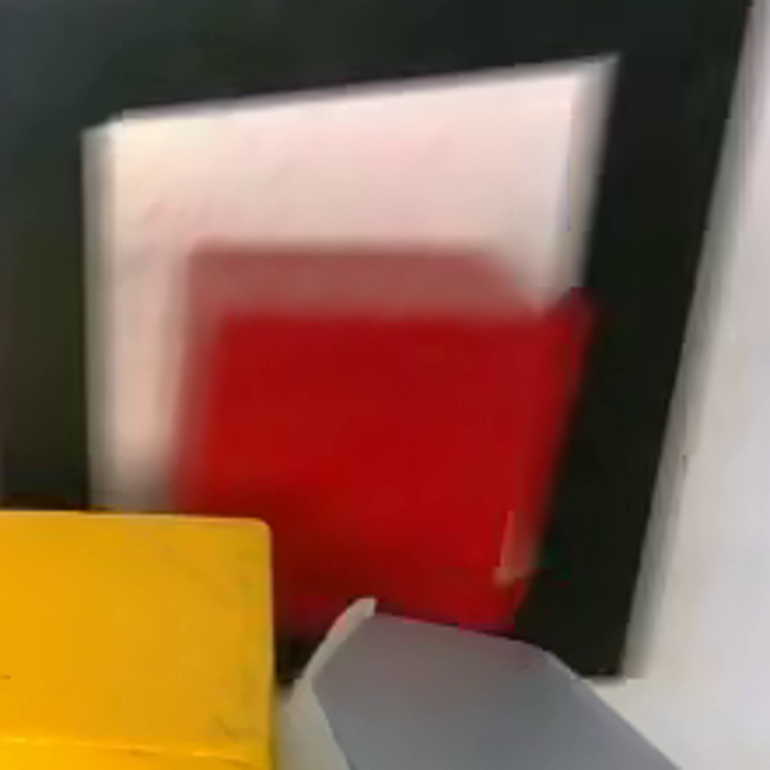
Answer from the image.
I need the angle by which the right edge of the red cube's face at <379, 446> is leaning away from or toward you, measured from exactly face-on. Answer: Away from me by 9°
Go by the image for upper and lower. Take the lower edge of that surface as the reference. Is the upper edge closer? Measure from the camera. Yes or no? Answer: Yes
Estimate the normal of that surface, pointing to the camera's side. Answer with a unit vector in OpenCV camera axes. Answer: [0.16, 0.24, -0.96]
